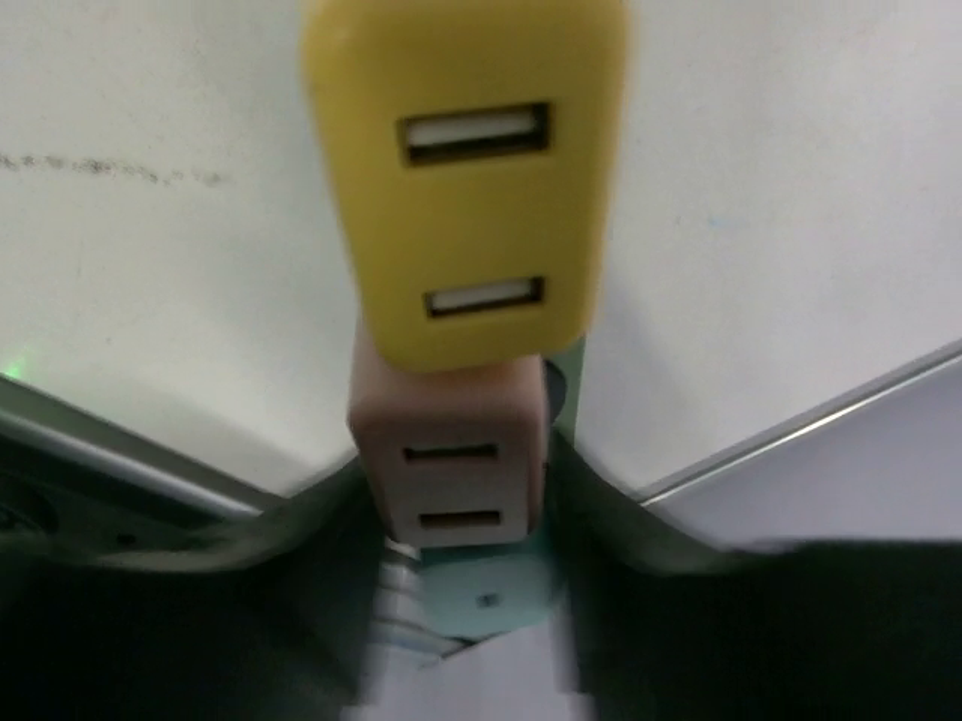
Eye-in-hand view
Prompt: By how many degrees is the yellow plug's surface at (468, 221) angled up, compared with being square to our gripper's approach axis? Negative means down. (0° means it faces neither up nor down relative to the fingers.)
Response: -1

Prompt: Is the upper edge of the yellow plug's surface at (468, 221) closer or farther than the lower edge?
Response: closer

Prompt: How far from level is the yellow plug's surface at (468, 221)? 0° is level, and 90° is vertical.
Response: 6°

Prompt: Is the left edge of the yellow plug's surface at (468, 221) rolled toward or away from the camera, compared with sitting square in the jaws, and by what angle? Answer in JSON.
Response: {"direction": "toward", "degrees": 7}

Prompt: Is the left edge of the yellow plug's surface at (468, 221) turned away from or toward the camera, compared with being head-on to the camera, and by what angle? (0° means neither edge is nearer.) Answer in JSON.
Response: {"direction": "toward", "degrees": 6}

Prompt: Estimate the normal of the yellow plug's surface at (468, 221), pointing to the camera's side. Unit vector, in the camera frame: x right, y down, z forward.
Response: x=0.09, y=0.77, z=-0.63

